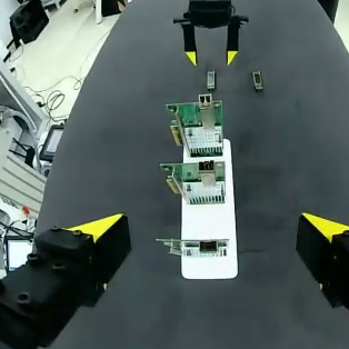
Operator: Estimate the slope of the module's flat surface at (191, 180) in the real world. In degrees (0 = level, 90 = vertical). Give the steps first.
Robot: Normal (right, down, forward): [-0.05, 0.92, -0.39]
Up: [-0.22, -0.37, -0.91]
Result: 89°
